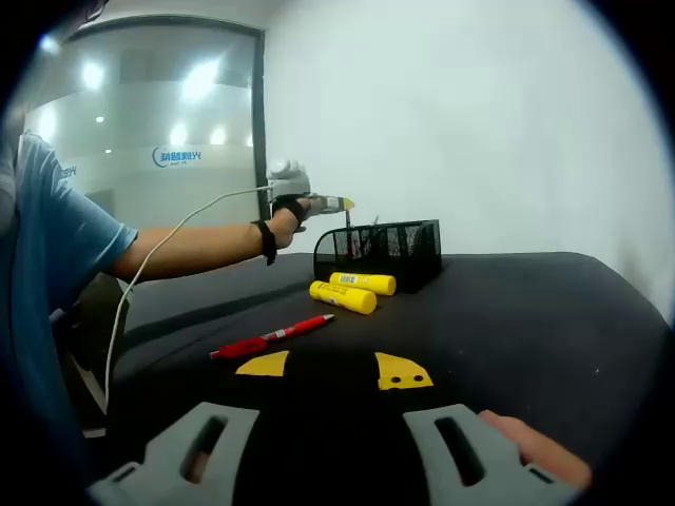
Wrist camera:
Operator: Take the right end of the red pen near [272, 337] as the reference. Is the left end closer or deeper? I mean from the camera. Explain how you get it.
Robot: Ends: left [210, 357]; right [333, 315]
Axis, right to left (right, down, forward): (-0.79, 0.18, -0.58)
Result: Closer
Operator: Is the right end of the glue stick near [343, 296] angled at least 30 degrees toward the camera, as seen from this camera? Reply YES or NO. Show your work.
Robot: Ends: right [376, 304]; left [310, 288]
Axis, left to right (right, down, forward): (0.67, 0.03, -0.75)
Result: YES
